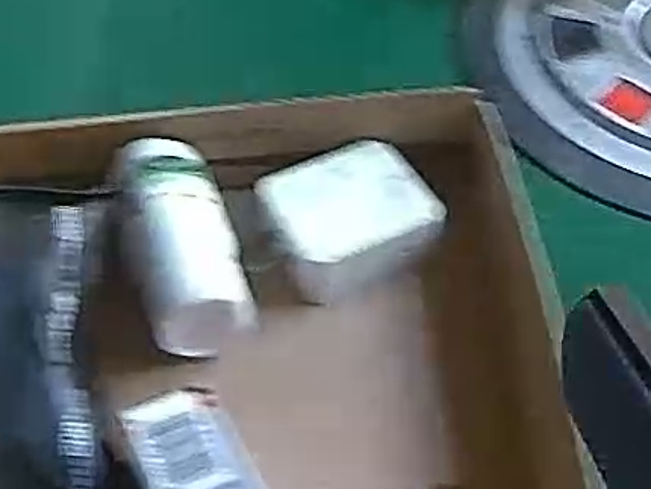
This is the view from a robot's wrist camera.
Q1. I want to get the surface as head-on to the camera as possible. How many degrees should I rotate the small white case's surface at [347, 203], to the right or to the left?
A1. Turn it to the right by 1°

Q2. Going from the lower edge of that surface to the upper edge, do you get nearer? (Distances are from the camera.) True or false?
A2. False

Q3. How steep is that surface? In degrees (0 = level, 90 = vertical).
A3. 1°

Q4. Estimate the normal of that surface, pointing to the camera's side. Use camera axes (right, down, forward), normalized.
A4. (-0.02, -0.64, -0.77)

